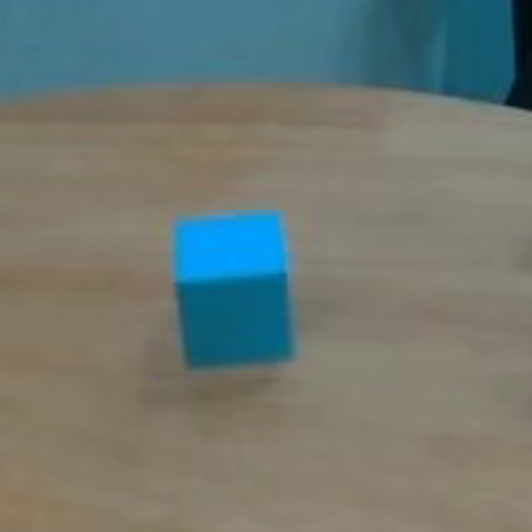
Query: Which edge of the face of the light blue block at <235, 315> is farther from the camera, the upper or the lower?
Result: the lower edge
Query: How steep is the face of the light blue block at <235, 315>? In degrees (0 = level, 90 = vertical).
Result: 89 degrees
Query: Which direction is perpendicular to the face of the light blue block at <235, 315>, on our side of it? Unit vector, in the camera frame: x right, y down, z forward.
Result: (0.08, 0.59, -0.81)
